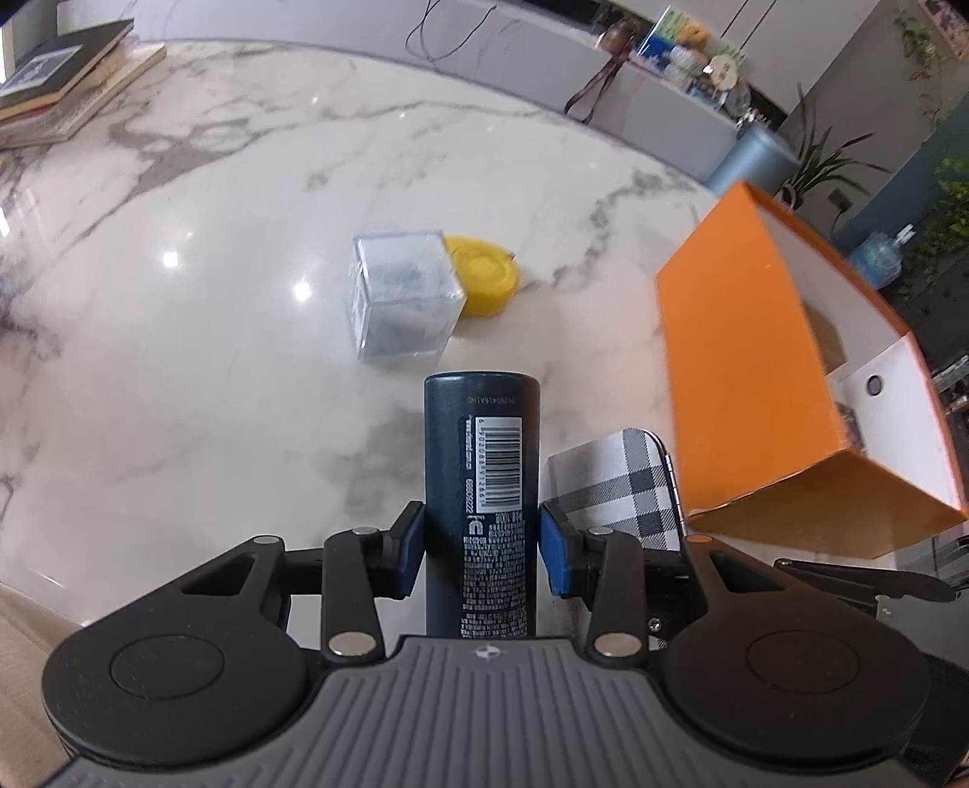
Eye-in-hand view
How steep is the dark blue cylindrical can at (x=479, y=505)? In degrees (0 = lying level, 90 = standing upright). 18 degrees
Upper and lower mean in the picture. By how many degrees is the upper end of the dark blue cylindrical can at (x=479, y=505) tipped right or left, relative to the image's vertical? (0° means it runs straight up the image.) 0 degrees
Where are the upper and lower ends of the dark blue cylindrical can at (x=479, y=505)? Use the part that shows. (x=479, y=371) and (x=480, y=638)
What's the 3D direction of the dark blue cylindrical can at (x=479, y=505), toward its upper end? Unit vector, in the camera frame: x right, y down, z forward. (0.00, -0.98, 0.19)
